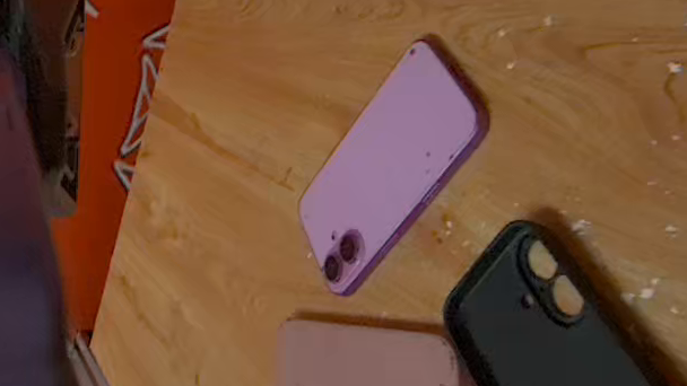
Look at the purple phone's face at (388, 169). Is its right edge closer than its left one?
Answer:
Yep
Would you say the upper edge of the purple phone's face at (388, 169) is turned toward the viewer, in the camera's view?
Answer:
Nope
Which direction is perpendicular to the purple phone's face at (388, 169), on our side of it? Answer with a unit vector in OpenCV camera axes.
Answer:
(-0.78, -0.15, -0.61)
